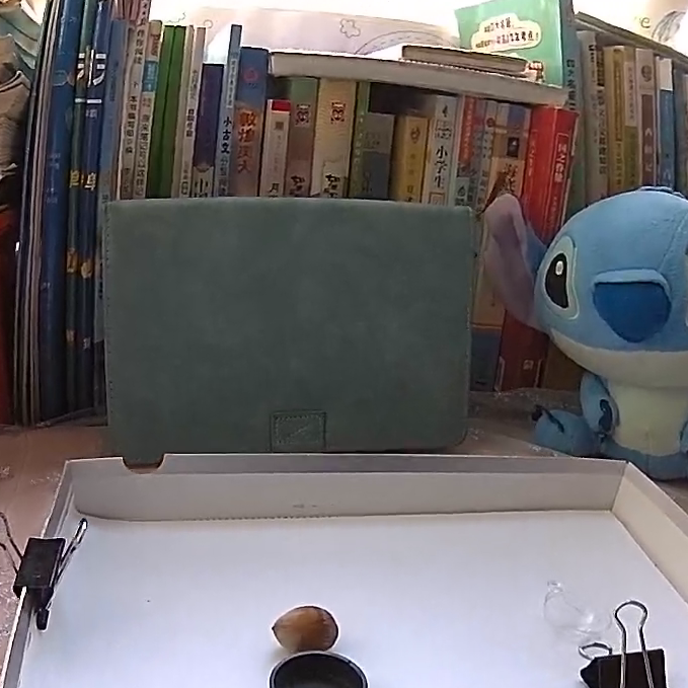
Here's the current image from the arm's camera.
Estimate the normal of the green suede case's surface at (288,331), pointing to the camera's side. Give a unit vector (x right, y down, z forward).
(0.27, 0.06, -0.96)
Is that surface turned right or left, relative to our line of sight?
right
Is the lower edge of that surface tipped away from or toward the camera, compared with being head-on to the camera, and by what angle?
2° away
